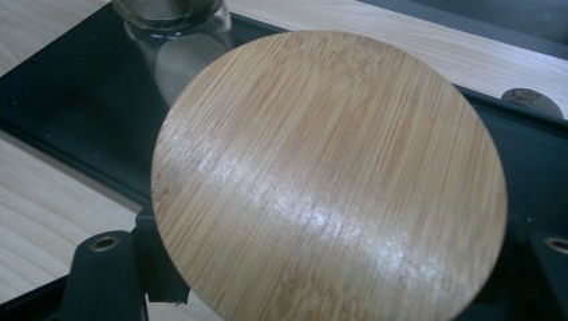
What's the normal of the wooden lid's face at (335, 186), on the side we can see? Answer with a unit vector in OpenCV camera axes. [0.00, -0.39, -0.92]
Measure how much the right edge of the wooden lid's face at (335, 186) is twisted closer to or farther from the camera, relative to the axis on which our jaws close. Closer by 1 degree.
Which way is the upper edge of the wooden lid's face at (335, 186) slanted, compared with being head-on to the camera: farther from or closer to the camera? Farther.
